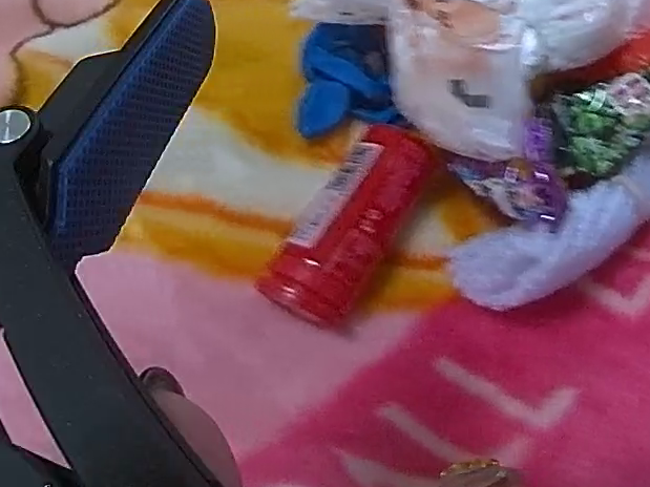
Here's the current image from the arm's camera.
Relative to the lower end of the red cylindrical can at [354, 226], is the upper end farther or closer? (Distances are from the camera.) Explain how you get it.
Ends: upper [411, 132]; lower [295, 317]
Axis, lower to upper (right, down, forward): x=0.51, y=-0.82, z=0.25
Result: Farther.
